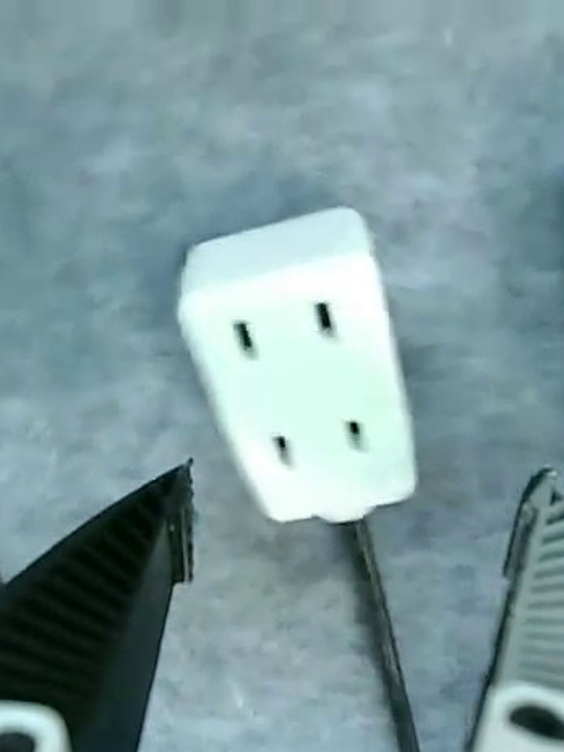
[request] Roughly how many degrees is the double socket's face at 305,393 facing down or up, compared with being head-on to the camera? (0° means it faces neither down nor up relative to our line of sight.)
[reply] Down by 34°.
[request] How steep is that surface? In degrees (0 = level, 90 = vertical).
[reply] 3°.
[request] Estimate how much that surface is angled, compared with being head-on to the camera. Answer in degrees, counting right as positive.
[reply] 3
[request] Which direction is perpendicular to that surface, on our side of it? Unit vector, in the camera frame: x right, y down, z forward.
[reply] x=0.01, y=0.53, z=-0.85
